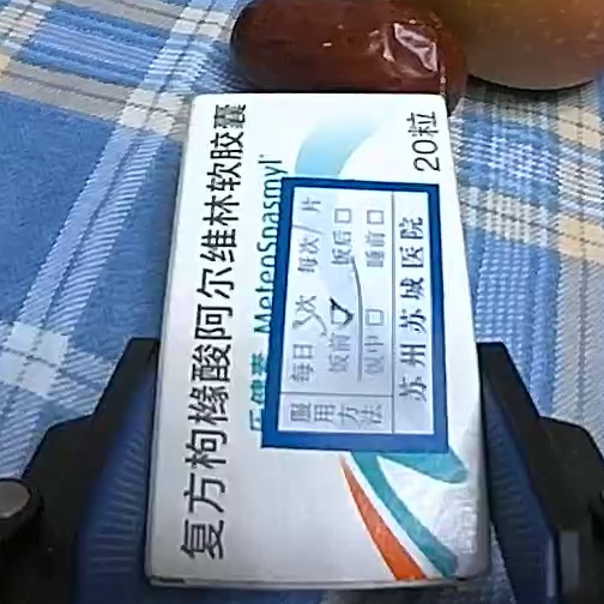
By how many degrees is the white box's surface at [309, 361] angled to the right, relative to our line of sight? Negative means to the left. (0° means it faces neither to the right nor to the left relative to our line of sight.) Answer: 0
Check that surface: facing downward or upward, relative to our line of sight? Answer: upward
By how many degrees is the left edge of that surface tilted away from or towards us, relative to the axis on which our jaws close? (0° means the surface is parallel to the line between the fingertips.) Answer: 0°
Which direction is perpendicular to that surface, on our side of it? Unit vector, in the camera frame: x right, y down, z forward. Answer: (-0.01, -0.40, -0.92)
